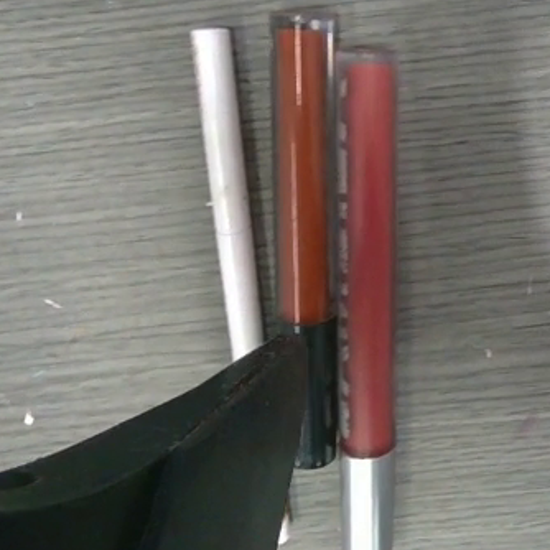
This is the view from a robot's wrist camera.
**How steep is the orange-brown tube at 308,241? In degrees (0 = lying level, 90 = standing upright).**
2 deg.

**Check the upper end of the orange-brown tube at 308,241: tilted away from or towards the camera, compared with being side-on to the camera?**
Towards.

